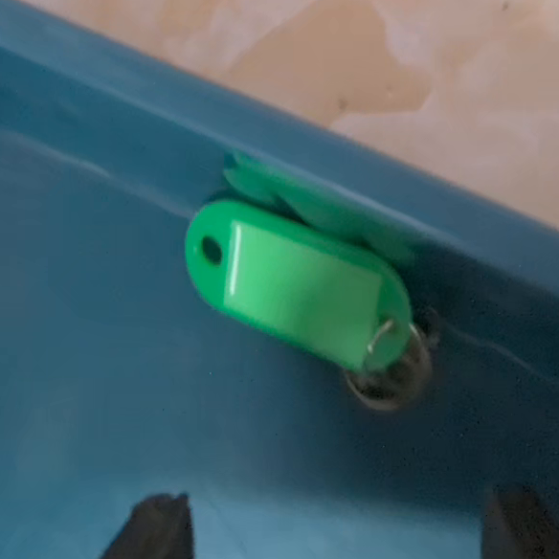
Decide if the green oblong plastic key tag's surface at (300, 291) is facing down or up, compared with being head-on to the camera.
down

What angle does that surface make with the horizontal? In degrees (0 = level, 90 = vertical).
22 degrees

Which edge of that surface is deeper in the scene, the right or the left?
the left edge

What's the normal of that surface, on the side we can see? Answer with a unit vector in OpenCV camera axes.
[-0.39, 0.32, -0.86]

